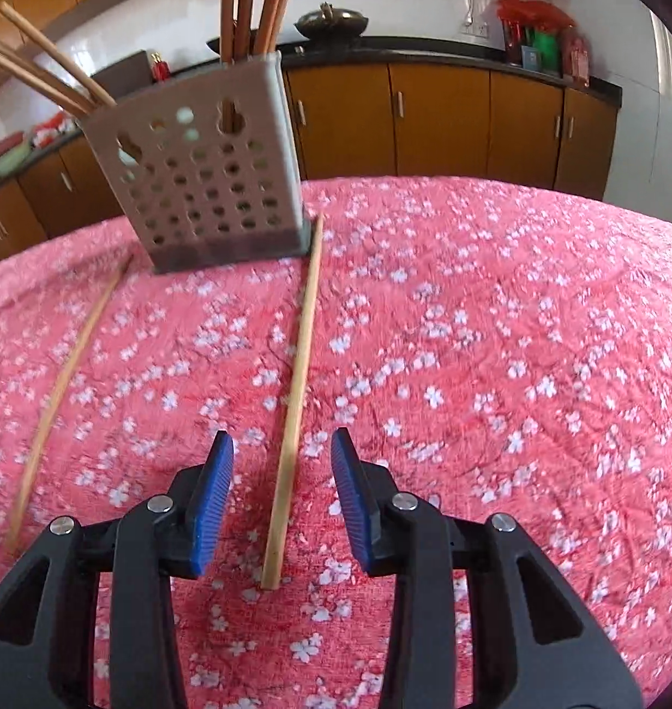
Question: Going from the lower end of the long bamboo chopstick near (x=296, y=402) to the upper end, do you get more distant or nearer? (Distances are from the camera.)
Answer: more distant

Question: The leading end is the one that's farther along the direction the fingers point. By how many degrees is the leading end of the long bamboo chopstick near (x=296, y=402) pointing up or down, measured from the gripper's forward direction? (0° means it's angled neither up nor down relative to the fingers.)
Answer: 38 degrees up

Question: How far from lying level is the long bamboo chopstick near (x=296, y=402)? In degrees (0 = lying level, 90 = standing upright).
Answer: 1 degree

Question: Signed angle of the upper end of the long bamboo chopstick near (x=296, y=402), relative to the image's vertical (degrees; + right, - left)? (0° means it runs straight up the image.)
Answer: 8

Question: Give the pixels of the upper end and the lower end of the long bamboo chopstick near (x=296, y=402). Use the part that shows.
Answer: (x=320, y=213) and (x=267, y=589)

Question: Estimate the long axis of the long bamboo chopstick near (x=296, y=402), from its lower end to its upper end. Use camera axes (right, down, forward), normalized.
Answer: x=0.05, y=-0.79, z=0.61

